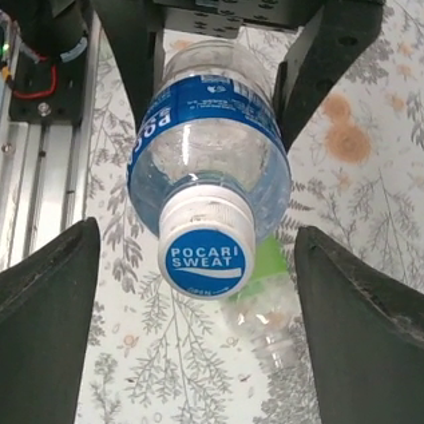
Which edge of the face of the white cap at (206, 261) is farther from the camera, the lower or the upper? lower
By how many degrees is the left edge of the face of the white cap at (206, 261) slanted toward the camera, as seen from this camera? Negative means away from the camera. 0
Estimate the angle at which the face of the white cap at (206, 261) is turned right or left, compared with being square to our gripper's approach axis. 0°
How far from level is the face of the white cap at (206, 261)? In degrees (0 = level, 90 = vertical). 50°
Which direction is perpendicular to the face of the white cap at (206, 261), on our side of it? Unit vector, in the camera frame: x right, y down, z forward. [0.00, 0.47, -0.88]
